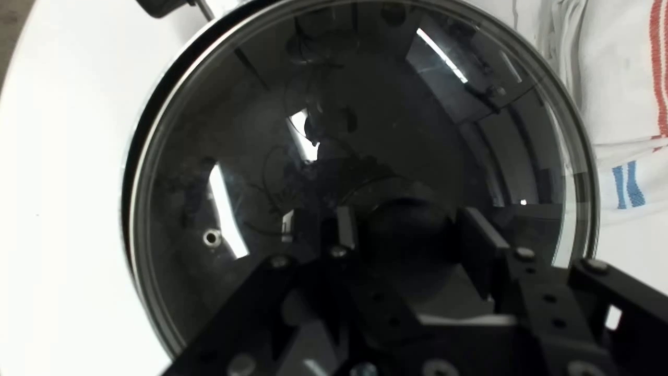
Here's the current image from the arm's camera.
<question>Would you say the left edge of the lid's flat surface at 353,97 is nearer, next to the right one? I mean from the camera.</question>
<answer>Yes.</answer>
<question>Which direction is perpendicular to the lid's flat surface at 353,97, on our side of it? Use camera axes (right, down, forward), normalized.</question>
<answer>x=0.09, y=0.05, z=-0.99</answer>
